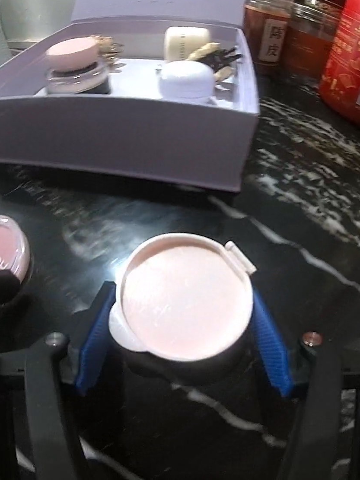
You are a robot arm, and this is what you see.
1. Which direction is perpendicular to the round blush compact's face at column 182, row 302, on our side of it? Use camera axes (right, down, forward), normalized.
[0.03, -0.51, -0.86]
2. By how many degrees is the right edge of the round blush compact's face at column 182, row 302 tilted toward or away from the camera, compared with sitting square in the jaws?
2° away.
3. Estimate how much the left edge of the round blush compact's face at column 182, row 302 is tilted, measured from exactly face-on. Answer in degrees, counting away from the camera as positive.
-2
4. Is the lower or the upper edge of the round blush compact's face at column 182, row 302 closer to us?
Lower.
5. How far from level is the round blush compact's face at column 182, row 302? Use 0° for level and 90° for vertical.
2°.
